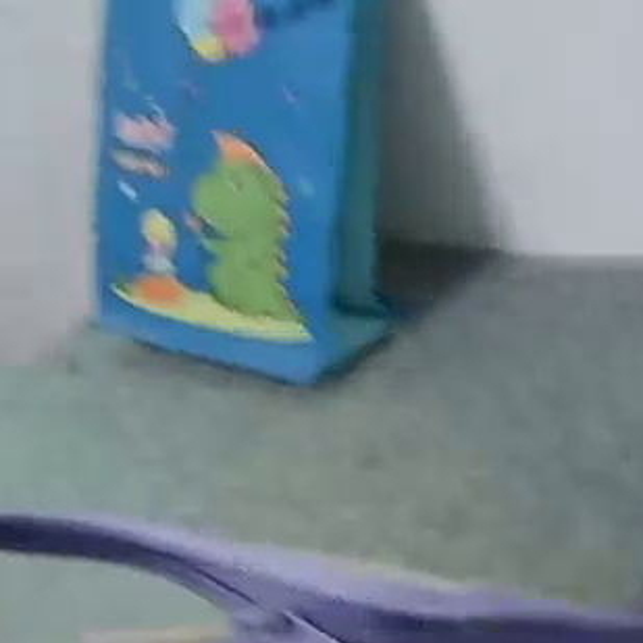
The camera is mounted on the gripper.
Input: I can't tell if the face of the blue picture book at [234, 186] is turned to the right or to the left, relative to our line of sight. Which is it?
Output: left
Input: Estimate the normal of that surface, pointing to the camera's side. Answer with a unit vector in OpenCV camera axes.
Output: [-0.68, 0.07, -0.73]
